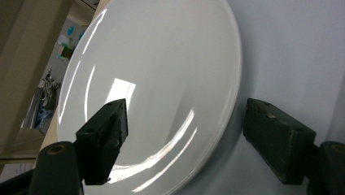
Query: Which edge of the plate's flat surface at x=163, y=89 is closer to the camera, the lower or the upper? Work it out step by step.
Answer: Normal (right, down, forward): [-0.52, -0.26, -0.81]
Result: The lower edge.
